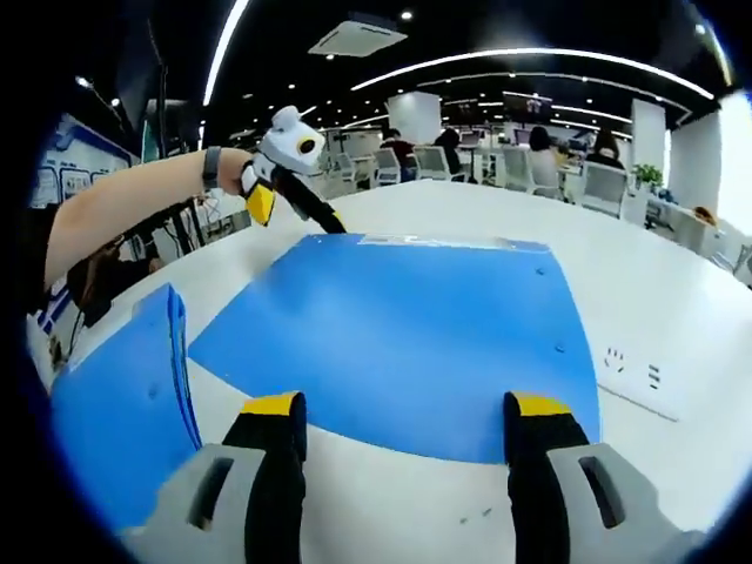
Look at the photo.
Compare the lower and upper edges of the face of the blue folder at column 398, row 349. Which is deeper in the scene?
The upper edge.
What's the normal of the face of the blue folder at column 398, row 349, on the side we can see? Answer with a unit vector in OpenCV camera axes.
(-0.15, -0.83, -0.54)
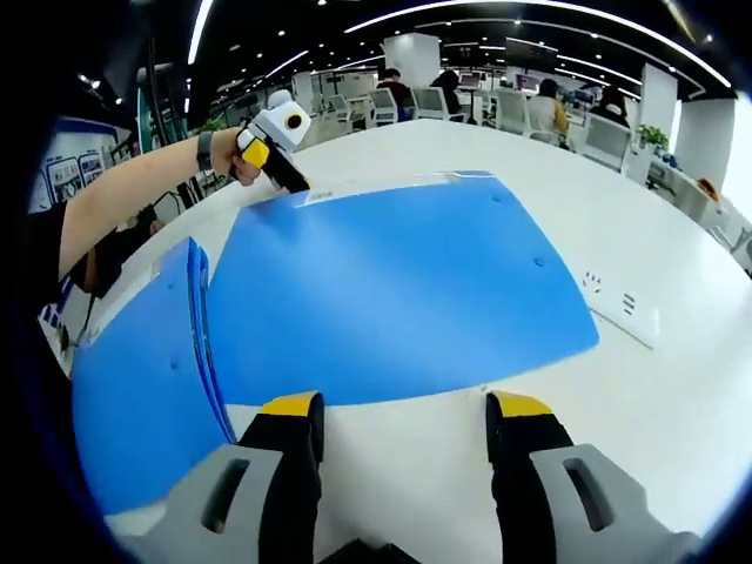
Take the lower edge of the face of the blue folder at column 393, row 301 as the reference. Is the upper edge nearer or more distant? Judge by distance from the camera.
More distant.
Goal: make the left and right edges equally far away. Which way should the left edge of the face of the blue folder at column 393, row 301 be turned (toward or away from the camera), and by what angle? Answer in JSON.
{"turn": "toward", "degrees": 7}
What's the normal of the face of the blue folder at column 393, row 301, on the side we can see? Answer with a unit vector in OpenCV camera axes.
(-0.14, -0.68, -0.72)
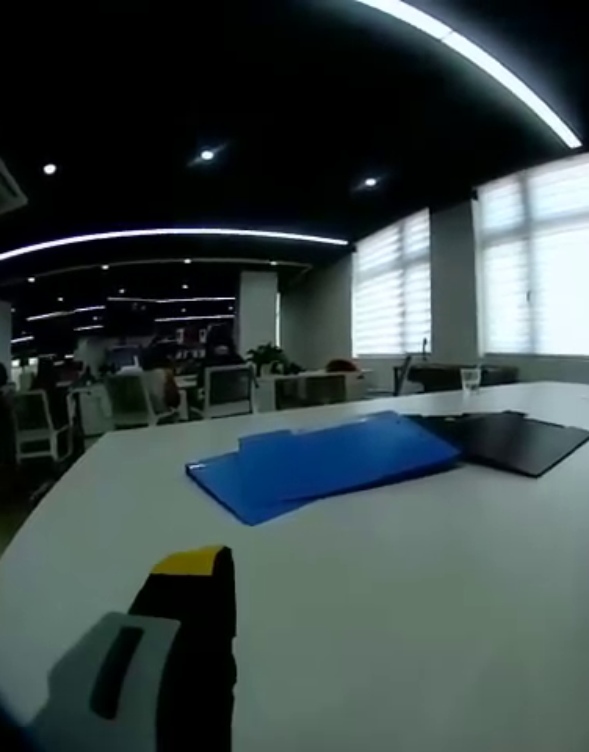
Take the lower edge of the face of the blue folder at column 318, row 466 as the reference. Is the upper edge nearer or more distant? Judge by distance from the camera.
More distant.
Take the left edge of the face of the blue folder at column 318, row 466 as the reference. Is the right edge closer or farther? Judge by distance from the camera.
Closer.
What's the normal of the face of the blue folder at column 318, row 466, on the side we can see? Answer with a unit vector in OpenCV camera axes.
(-0.09, -0.97, -0.21)
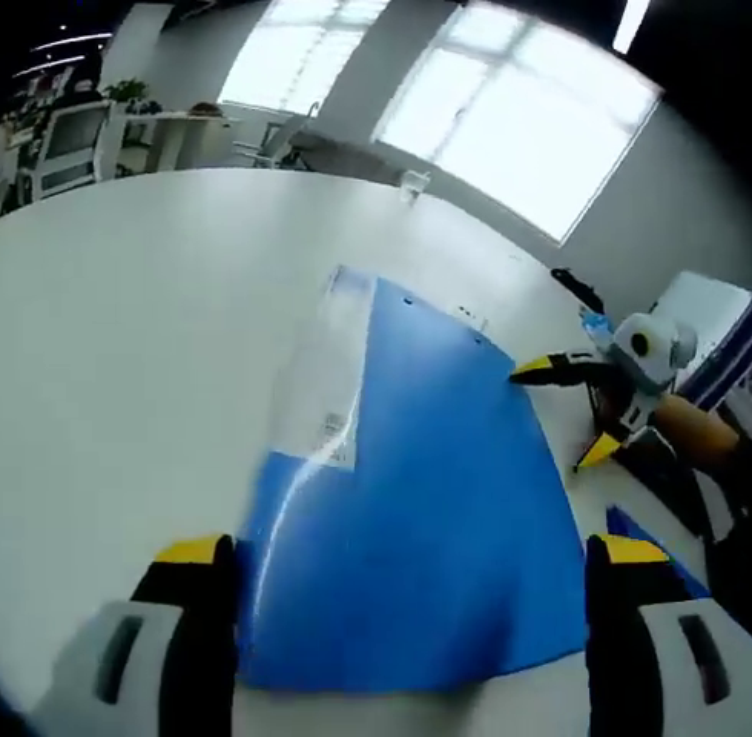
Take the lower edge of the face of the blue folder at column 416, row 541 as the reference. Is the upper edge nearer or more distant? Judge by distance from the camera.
More distant.
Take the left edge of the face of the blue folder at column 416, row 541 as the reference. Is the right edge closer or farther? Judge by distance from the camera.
Farther.
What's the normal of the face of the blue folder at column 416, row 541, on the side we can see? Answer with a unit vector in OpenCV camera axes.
(0.40, -0.73, -0.56)
